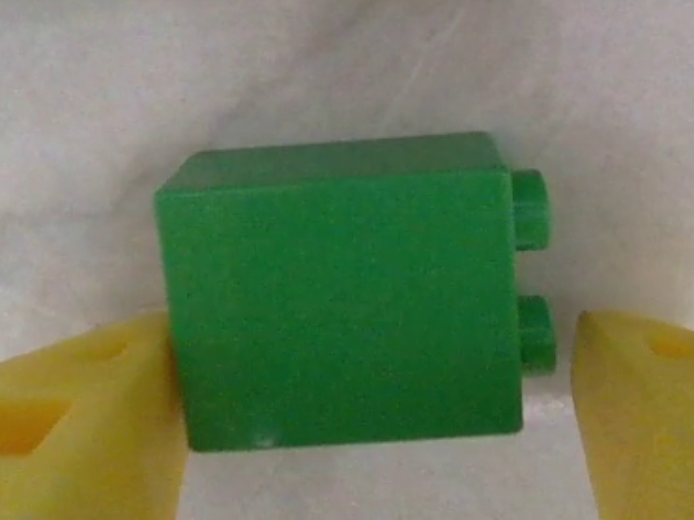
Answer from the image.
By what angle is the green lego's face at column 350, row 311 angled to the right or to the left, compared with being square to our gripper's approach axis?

1 degree left

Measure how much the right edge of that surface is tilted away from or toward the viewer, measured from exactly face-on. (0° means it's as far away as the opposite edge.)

3 degrees toward

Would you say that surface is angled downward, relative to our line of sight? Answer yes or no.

yes

